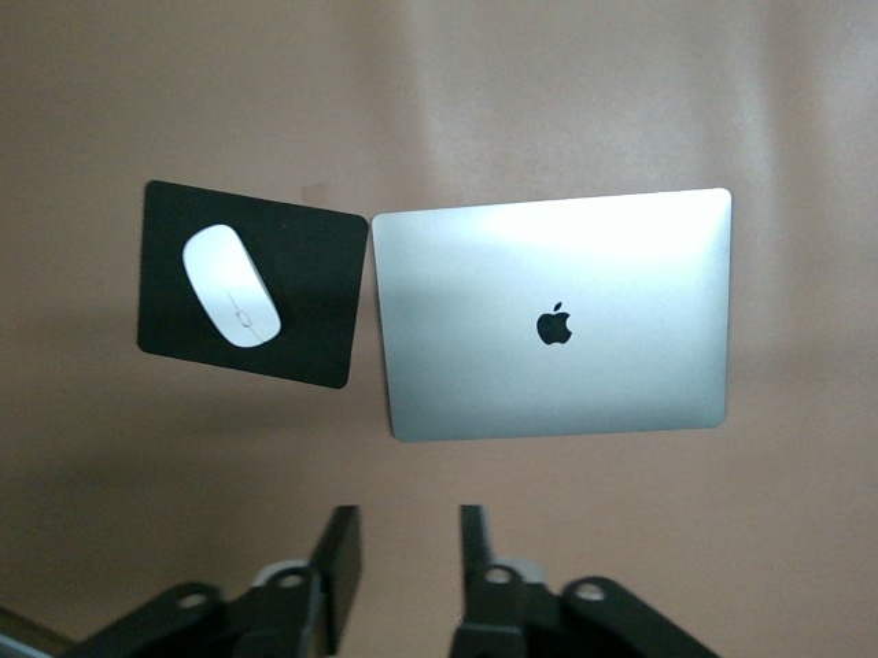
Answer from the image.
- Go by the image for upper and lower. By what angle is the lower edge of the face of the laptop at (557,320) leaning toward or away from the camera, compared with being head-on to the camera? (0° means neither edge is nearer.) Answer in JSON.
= {"direction": "away", "degrees": 10}
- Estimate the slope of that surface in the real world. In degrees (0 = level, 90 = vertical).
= 0°
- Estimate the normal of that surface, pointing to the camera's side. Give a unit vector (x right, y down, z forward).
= (-0.07, 0.19, -0.98)
